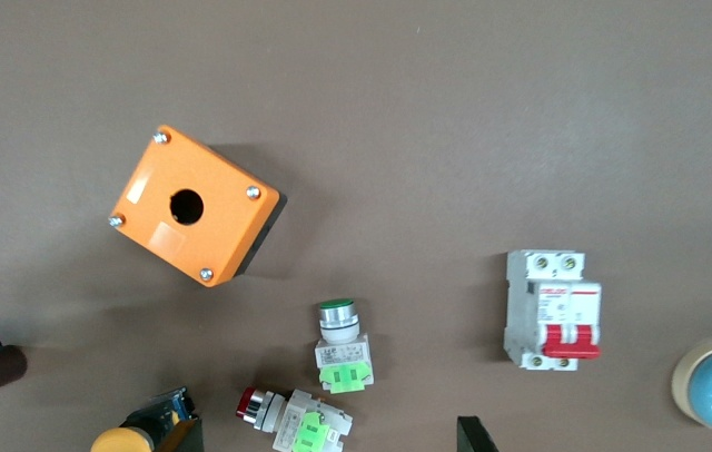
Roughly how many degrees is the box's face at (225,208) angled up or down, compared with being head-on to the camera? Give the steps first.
Normal (right, down, forward): x=-0.06, y=0.00, z=-1.00
Result: Up by 2°.
